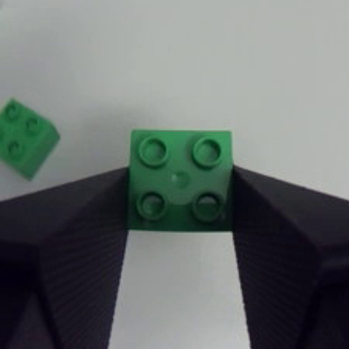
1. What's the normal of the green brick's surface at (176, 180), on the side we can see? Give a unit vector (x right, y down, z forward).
(-0.06, -0.09, -0.99)
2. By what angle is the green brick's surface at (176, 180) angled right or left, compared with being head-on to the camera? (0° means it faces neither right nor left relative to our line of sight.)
3° left.
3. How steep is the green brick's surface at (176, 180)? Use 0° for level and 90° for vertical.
14°.
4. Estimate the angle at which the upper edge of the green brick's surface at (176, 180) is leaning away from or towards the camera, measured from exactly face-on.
4° away from the camera.
